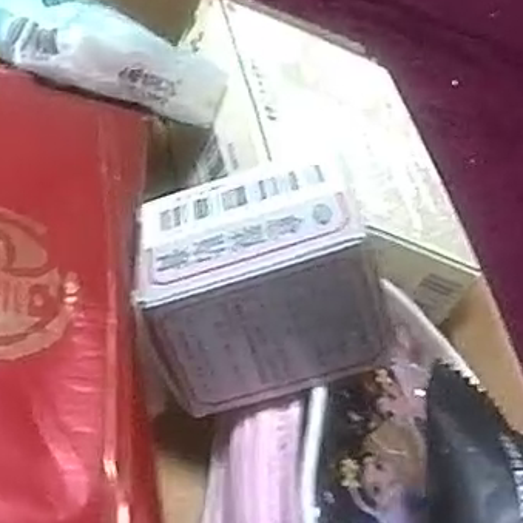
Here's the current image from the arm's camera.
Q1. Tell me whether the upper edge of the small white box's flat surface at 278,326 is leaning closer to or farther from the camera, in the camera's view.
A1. closer

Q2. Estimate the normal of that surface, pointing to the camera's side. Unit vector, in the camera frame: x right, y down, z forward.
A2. x=0.19, y=0.53, z=-0.83

